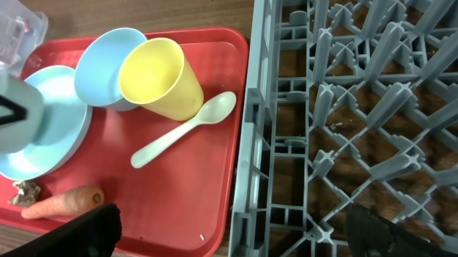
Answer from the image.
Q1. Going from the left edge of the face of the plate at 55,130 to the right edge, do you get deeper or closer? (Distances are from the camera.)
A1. Closer.

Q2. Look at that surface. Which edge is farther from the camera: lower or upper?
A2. Upper.

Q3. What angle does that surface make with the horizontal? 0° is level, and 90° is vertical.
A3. 1 degree.

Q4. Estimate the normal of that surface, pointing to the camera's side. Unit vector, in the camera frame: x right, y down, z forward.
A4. (-0.27, -0.29, -0.92)

